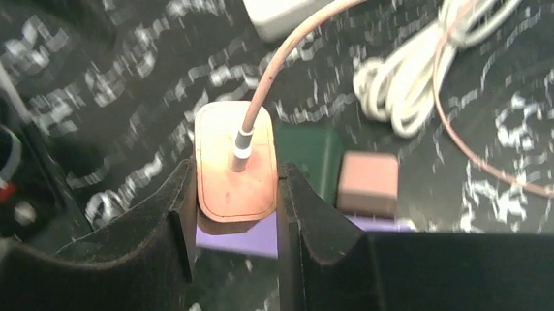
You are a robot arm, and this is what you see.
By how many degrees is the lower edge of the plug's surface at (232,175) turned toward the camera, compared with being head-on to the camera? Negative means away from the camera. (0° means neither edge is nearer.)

13

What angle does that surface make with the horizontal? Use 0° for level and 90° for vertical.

25 deg

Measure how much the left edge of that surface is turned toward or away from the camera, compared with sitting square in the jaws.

8 deg toward

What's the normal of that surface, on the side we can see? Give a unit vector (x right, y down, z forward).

(0.19, -0.28, -0.94)

